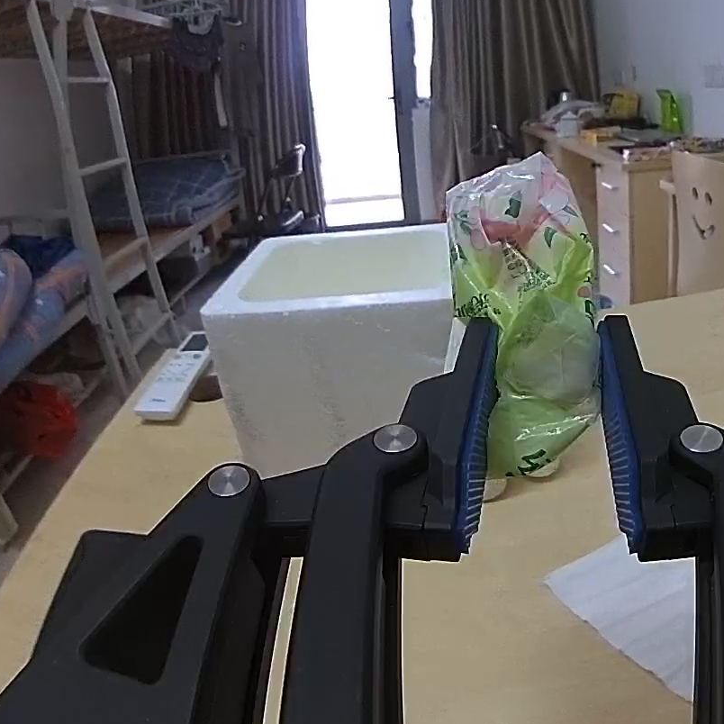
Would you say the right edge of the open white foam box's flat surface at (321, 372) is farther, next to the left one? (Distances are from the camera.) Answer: no
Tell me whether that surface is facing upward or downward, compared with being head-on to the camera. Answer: down
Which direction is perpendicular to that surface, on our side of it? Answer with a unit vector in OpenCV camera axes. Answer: x=-0.08, y=0.47, z=-0.88
